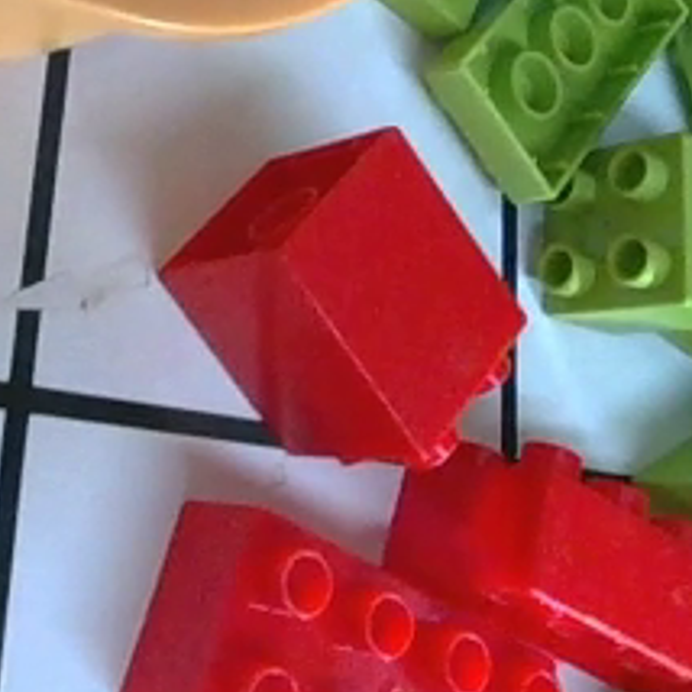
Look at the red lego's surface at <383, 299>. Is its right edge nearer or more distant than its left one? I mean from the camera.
more distant
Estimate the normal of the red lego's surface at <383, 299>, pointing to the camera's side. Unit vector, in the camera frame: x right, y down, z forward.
x=0.63, y=-0.07, z=-0.78
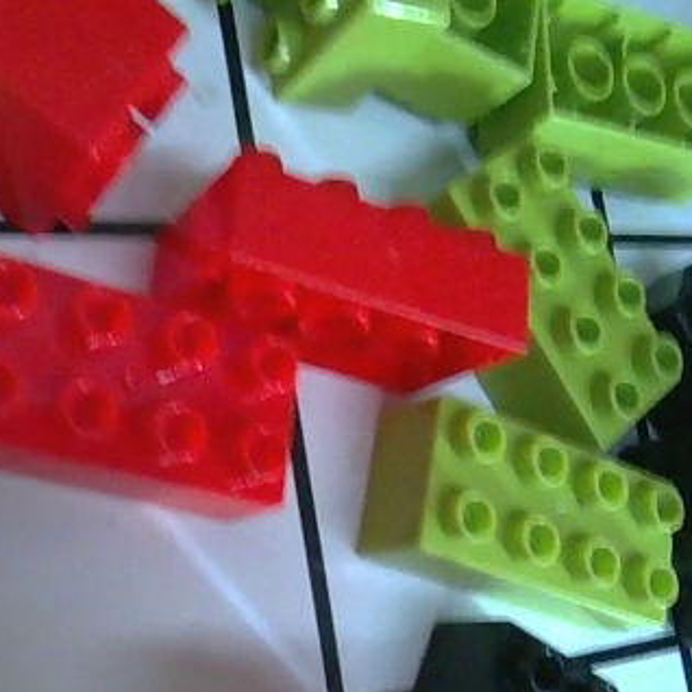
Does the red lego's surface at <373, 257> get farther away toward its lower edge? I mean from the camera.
nope
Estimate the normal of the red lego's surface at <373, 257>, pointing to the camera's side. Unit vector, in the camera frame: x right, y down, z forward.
x=0.59, y=-0.25, z=-0.77
